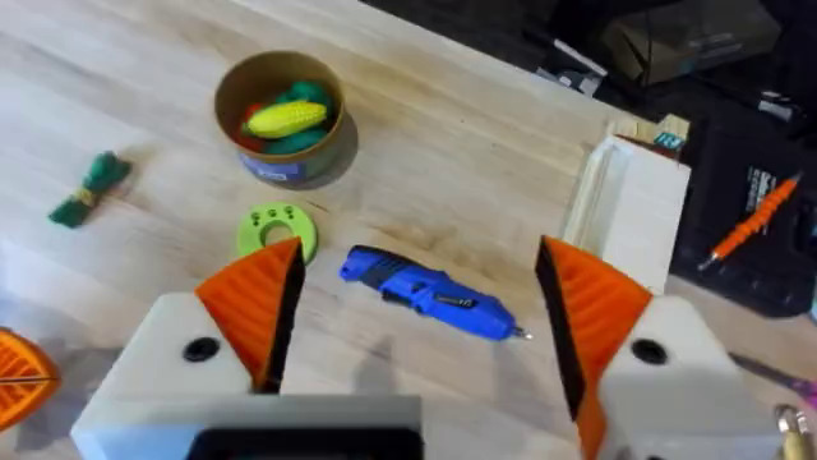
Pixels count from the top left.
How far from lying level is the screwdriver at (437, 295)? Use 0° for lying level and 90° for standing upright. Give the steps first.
Ends: right (532, 336); left (346, 257)
Axis, left to right (right, down, forward): [0.92, 0.38, -0.11]
Up: [0.09, -0.31, -0.95]
Result: 4 degrees
